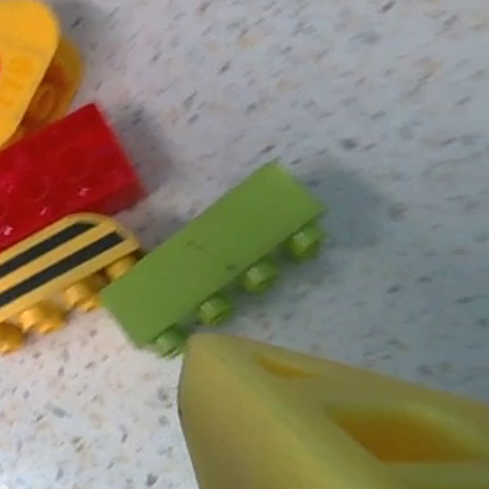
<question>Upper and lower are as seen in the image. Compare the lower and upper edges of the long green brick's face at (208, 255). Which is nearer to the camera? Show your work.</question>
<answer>Normal (right, down, forward): [-0.04, -0.17, -0.99]
Result: Lower.</answer>
